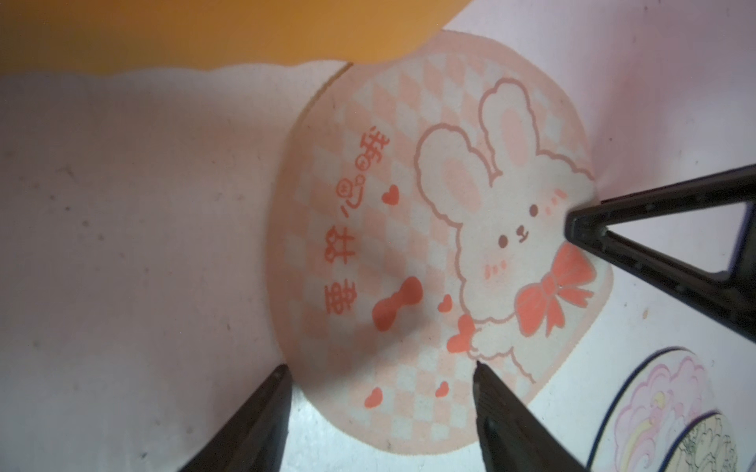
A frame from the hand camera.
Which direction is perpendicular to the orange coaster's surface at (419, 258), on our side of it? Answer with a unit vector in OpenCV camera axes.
(0.35, 0.10, -0.93)
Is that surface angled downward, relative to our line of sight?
yes
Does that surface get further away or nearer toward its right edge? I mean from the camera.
further away
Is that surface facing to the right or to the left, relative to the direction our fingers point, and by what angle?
to the right by 22°
